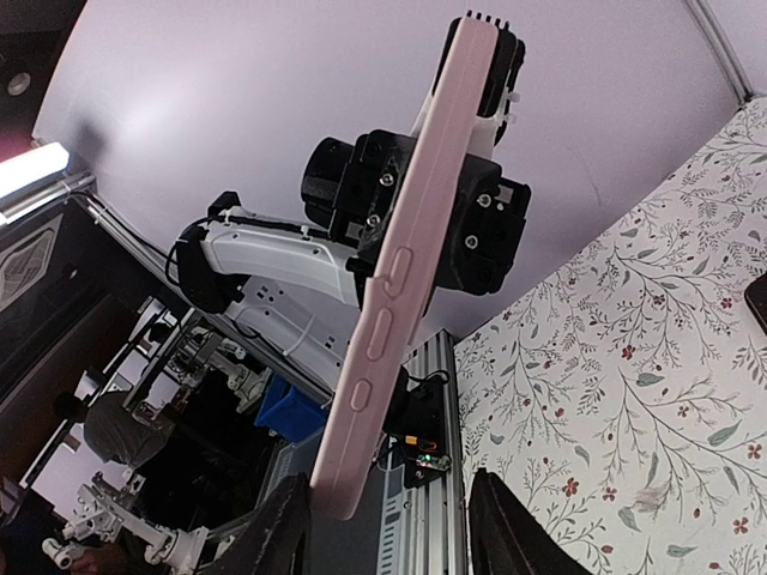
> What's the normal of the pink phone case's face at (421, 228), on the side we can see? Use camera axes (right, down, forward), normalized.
[0.15, -0.07, -0.99]
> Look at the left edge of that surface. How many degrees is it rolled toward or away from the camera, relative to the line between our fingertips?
toward by 10 deg
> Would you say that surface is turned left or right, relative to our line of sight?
right
